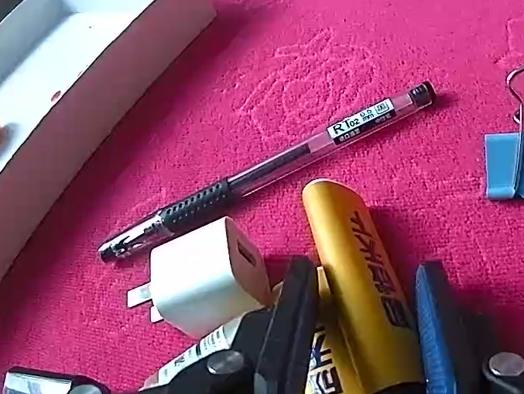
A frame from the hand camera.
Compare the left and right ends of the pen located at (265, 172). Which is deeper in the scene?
Left
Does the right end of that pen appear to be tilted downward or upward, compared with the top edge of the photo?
Up
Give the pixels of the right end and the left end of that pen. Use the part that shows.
(433, 88) and (101, 259)
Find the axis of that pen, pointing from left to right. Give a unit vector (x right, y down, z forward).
(0.87, -0.45, -0.19)
